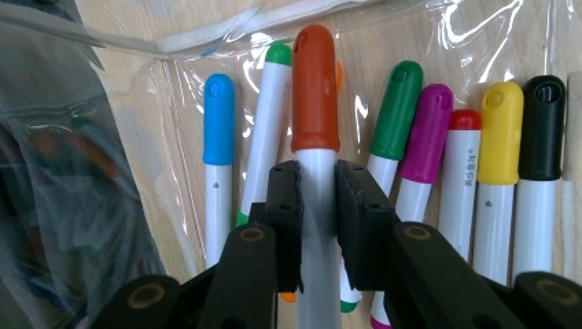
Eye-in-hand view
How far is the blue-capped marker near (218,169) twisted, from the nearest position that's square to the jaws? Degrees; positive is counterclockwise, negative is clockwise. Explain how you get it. Ends: upper (218,74); lower (218,266)
Axis, lower to upper (right, down, forward): (0.05, -0.98, -0.20)
Fingers: (-0.01, -0.31, 0.95)
Result: -3
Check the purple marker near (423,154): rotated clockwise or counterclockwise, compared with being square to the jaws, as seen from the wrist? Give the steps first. Ends: upper (440,84); lower (406,221)
Axis, lower to upper (right, down, forward): (0.17, -0.97, -0.16)
Fingers: (-0.01, -0.31, 0.95)
Result: Clockwise
